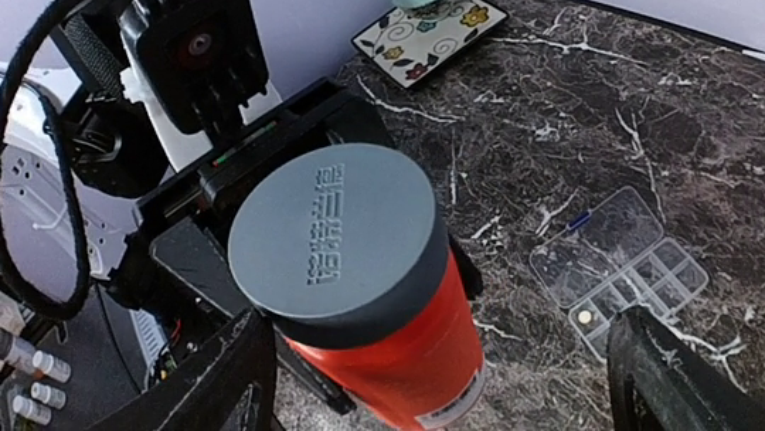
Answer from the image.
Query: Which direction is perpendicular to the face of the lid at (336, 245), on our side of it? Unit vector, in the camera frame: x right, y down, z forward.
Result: [-0.27, -0.63, -0.73]
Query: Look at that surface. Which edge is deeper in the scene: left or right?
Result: Left
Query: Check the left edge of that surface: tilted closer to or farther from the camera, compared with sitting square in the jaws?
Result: Farther
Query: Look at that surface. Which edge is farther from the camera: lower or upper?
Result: Upper
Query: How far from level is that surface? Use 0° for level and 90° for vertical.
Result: 10 deg
